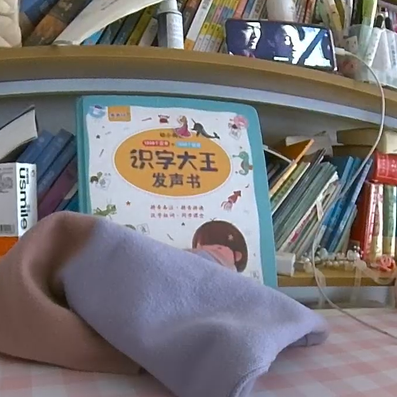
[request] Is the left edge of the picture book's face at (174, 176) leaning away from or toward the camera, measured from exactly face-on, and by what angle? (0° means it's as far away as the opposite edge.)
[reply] 15 deg toward
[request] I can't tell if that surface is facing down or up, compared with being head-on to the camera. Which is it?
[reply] up
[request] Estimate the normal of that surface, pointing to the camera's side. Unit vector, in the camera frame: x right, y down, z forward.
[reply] (0.29, -0.27, -0.92)
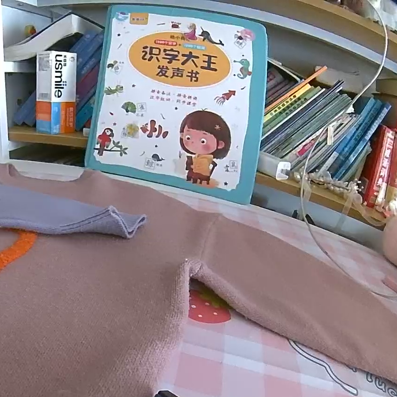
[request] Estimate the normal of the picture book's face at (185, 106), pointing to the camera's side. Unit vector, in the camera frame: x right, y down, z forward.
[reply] (-0.04, -0.04, -1.00)
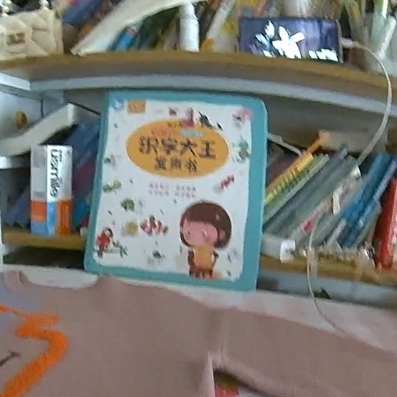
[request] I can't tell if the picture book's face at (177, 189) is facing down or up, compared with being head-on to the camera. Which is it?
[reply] up
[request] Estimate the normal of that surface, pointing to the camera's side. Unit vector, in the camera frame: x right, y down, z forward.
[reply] (-0.06, -0.24, -0.97)
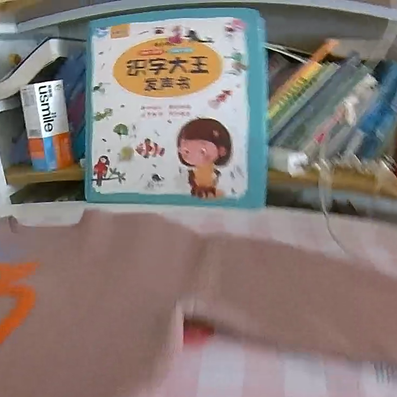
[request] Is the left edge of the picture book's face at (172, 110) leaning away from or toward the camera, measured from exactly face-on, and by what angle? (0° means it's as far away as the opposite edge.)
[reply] 14 deg away
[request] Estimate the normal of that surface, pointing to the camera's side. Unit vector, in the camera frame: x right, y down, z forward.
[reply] (-0.18, -0.01, -0.98)
